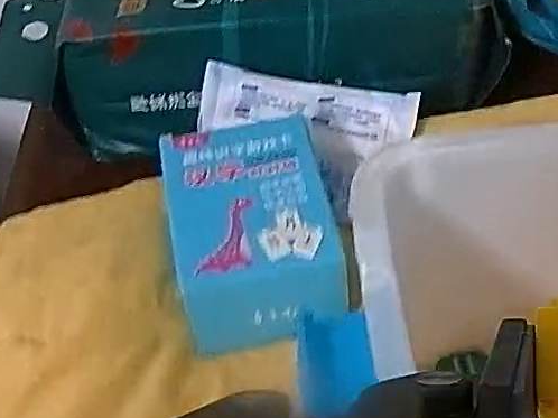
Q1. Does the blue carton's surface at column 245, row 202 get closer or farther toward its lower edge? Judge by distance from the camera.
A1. closer

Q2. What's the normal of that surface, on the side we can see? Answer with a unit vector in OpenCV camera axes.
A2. [-0.10, -0.61, -0.78]

